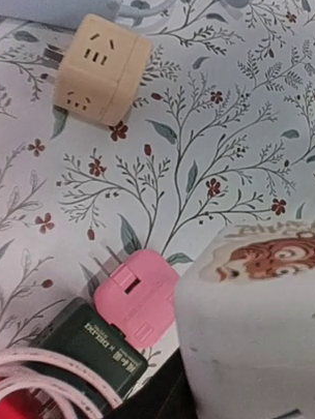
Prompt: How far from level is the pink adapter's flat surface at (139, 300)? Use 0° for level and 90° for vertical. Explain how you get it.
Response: Normal (right, down, forward): [0.31, -0.17, -0.94]
Up: [0.32, -0.14, -0.94]
Result: 2 degrees

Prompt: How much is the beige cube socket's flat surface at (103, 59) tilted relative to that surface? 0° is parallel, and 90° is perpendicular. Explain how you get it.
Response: Normal (right, down, forward): [0.31, -0.14, -0.94]
Other normal: [0.31, -0.17, -0.94]
Result: 2 degrees

